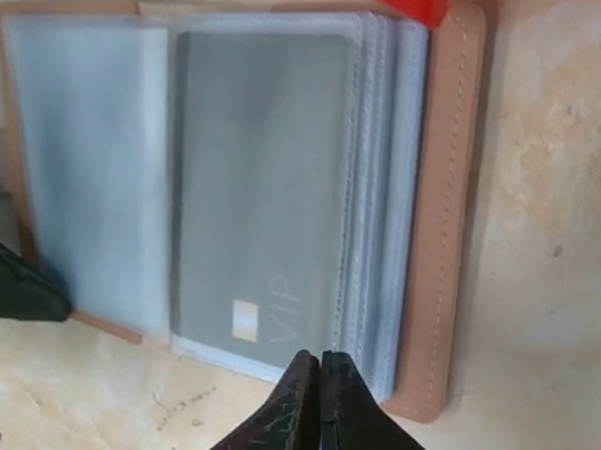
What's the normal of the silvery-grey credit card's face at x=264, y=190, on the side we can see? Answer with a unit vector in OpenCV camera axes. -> (-0.52, 0.12, -0.85)
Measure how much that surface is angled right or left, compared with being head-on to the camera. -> left by 34°
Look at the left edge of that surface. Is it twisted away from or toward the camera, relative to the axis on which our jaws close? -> away
